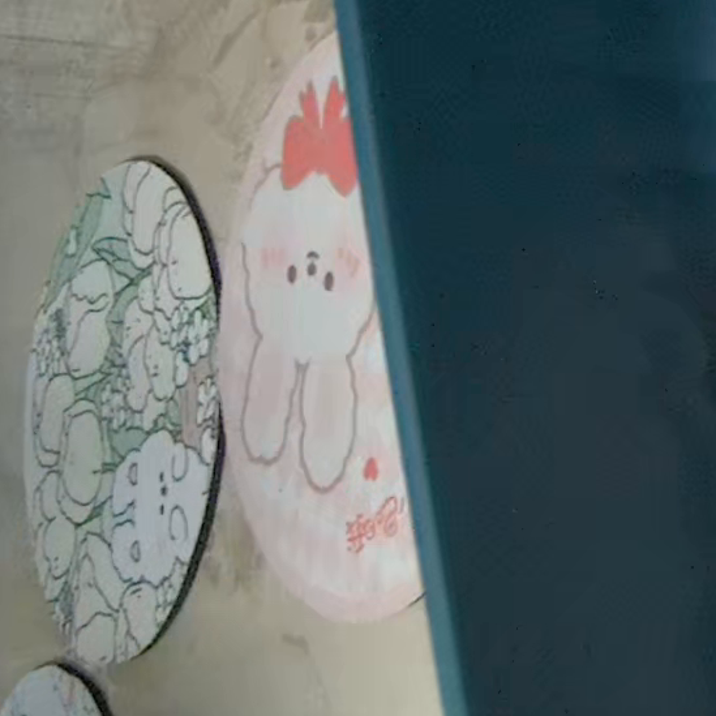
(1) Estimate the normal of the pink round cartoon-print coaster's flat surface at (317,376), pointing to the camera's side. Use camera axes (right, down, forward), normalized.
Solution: (-0.92, 0.06, -0.38)
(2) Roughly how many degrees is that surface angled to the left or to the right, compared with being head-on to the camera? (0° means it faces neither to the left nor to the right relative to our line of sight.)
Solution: 69 degrees left
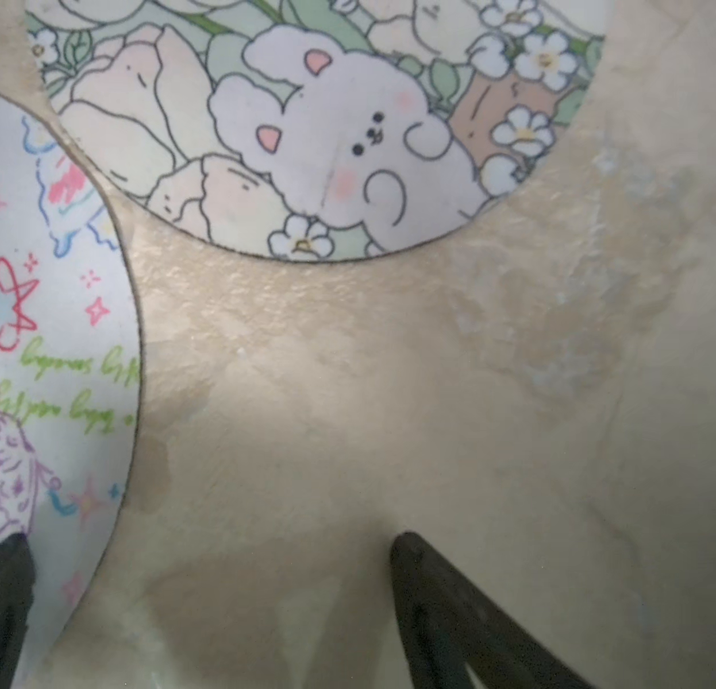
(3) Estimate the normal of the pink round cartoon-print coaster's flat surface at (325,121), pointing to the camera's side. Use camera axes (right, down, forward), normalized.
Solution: (0.33, -0.14, -0.93)
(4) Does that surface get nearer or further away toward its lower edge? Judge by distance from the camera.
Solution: nearer
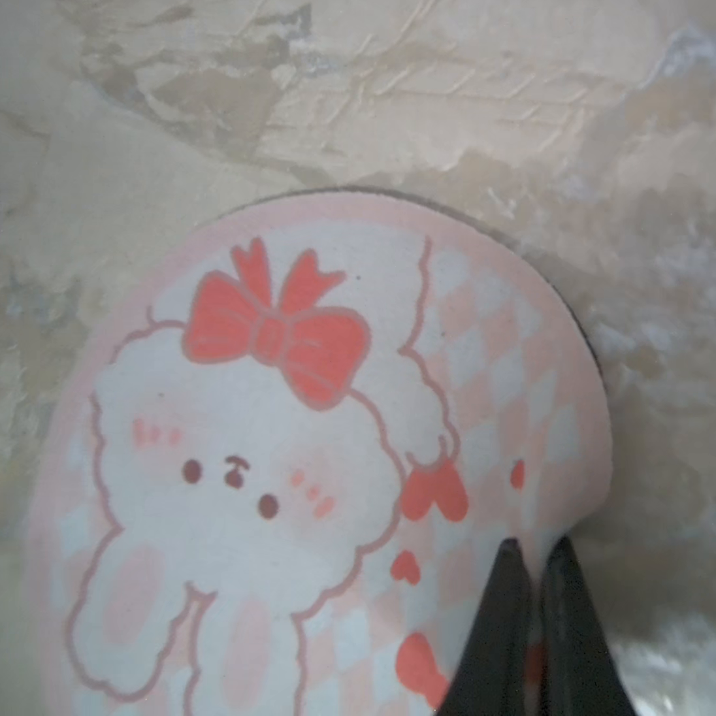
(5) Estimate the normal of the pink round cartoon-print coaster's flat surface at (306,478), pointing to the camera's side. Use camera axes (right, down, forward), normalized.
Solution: (-0.50, -0.01, -0.87)
